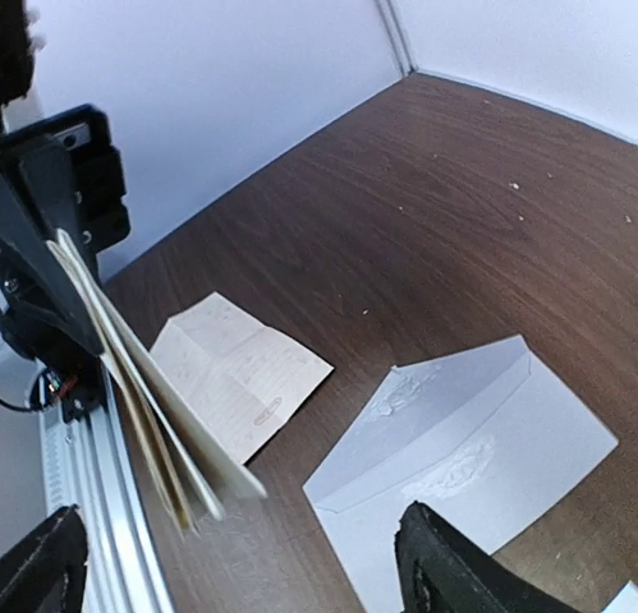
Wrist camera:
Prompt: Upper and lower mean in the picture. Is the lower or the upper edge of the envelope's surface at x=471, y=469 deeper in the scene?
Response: The upper edge

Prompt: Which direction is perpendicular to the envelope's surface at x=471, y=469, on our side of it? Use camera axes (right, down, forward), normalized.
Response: x=-0.31, y=-0.59, z=-0.74

